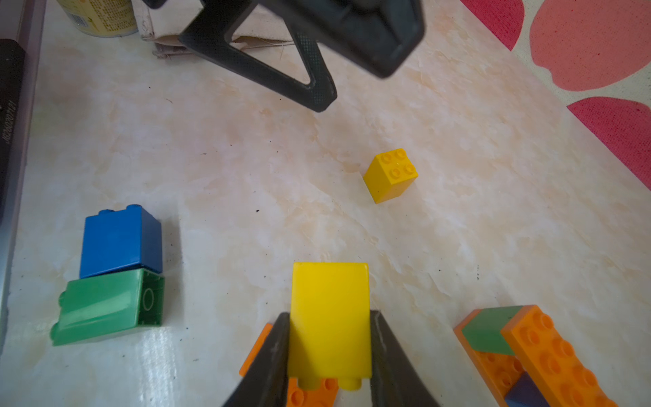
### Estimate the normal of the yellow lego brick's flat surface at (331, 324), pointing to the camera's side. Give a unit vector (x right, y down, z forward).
x=0.05, y=-0.35, z=-0.94

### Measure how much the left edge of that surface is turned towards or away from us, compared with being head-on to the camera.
Towards by 4°

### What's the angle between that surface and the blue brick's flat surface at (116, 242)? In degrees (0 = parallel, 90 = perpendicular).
8°

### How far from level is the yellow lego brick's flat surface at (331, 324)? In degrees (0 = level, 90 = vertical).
10°

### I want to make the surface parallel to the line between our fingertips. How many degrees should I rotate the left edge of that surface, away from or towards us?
Turn it away from us by 3°

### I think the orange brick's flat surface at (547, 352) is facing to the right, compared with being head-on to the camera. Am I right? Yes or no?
Yes

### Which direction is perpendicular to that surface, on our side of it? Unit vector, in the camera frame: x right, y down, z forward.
x=0.17, y=-0.45, z=-0.88

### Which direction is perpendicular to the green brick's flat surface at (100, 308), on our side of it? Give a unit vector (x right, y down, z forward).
x=0.21, y=-0.42, z=-0.88

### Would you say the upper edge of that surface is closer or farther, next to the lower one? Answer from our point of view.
Farther

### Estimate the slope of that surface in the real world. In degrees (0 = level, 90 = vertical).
1°

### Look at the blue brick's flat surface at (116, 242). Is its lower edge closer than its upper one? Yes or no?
Yes

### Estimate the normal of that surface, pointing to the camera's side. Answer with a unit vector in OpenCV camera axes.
x=0.14, y=-0.44, z=-0.89

